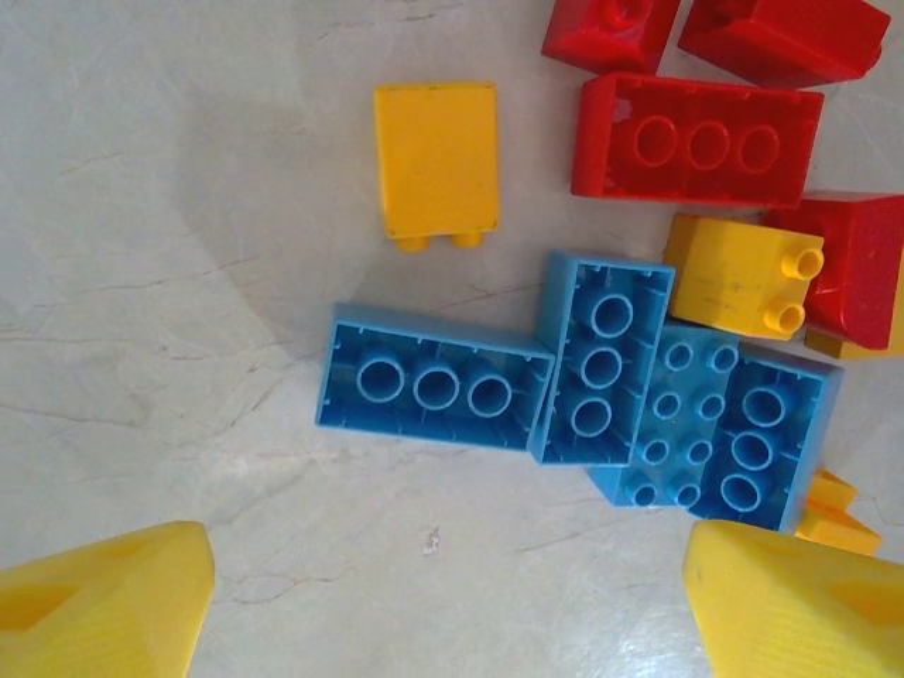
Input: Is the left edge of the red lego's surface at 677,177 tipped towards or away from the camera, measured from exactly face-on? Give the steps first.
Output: Normal (right, down, forward): x=0.19, y=0.31, z=-0.93
Result: towards
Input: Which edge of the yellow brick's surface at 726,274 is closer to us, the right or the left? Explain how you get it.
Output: Normal (right, down, forward): x=-0.57, y=0.12, z=-0.81
Result: right
